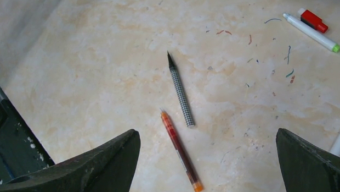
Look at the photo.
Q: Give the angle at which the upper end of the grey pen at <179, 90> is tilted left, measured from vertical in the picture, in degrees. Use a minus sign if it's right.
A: 18
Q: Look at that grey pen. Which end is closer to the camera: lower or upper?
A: lower
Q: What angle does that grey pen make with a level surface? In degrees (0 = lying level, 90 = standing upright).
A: 0 deg
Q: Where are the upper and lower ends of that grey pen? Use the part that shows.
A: <167, 52> and <191, 127>
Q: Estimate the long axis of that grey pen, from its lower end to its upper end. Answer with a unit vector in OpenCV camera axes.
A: (-0.26, -0.87, 0.42)
